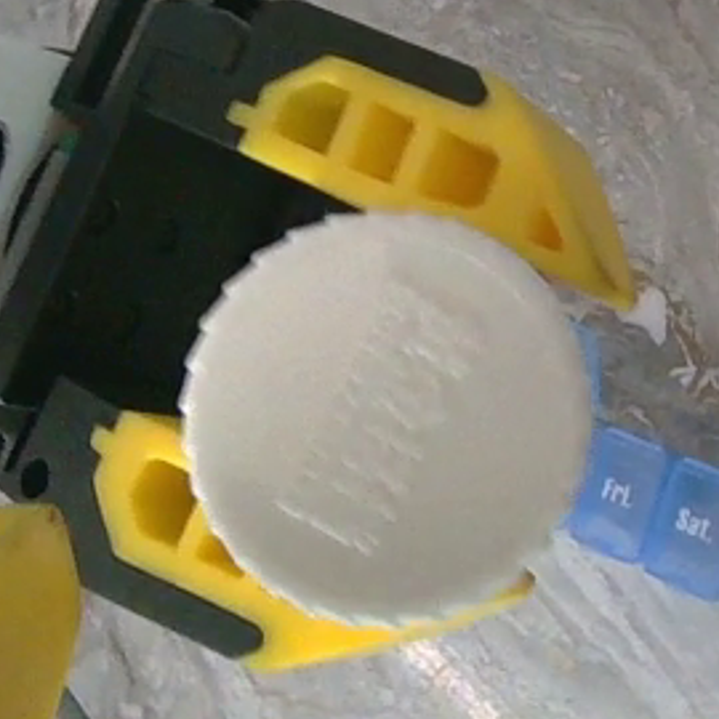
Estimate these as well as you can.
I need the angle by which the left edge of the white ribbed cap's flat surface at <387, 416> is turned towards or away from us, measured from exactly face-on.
Away by 7 deg
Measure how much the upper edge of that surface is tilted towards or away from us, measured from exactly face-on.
Towards by 3 deg
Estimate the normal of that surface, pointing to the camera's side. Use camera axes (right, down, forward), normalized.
(-0.15, 0.00, -0.99)
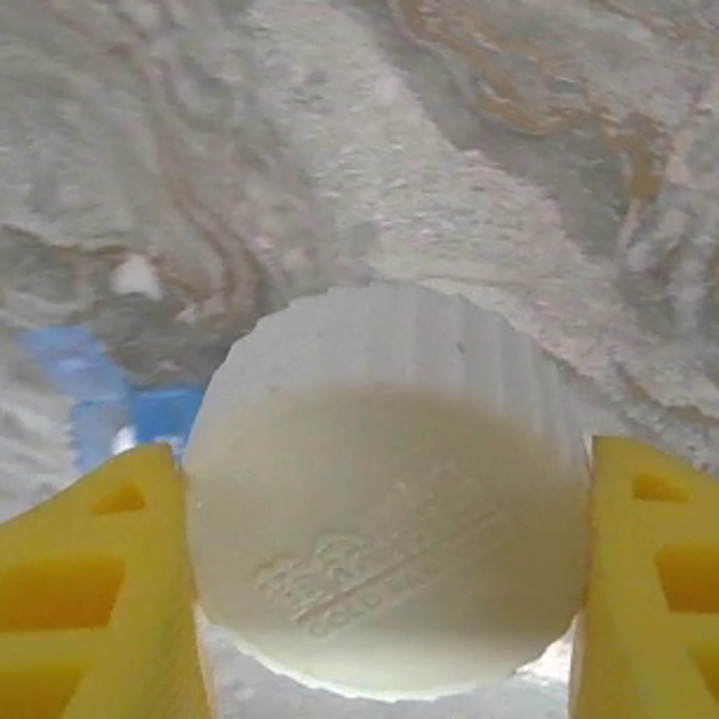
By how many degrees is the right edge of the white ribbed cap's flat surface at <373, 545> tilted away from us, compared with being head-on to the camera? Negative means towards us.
-9
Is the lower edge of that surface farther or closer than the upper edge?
Farther
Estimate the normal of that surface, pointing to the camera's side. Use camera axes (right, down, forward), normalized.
(-0.13, 0.52, -0.84)
